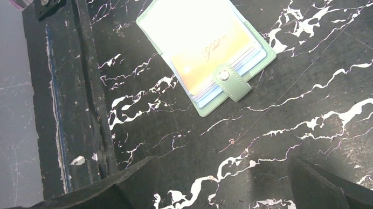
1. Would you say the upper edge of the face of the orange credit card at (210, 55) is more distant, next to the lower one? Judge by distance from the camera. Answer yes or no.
Yes.
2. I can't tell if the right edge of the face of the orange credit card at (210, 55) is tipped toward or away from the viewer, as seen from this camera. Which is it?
Toward the viewer.
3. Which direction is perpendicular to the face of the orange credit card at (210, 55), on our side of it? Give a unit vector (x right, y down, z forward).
x=-0.53, y=-0.22, z=-0.81
